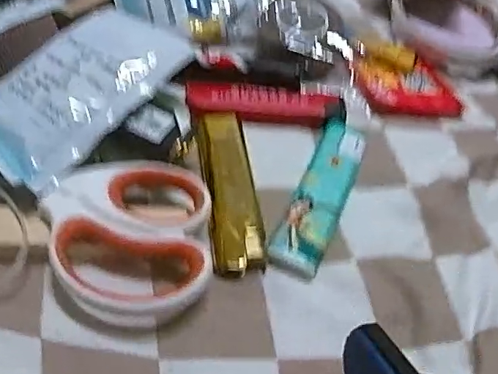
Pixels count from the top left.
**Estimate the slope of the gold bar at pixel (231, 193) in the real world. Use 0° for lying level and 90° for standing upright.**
3°

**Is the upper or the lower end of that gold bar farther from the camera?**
Upper

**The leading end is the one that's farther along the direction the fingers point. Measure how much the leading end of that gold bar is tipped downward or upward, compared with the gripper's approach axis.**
37° up

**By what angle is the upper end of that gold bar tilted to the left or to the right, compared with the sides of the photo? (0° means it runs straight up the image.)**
10° left

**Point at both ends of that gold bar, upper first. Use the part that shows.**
(217, 112) and (245, 275)

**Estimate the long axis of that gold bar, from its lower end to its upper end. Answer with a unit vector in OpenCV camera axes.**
x=-0.16, y=-0.78, z=0.61

